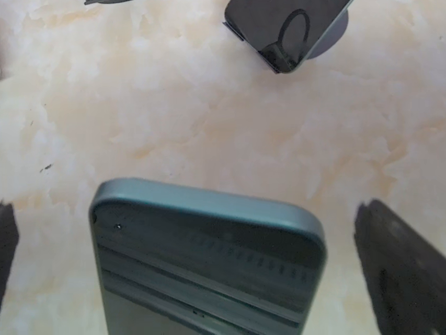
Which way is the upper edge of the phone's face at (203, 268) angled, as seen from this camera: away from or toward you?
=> toward
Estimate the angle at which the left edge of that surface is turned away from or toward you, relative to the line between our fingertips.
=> away by 11 degrees
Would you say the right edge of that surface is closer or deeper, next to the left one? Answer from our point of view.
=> closer
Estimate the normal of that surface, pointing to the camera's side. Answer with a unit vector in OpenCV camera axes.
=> [-0.09, 0.71, -0.70]
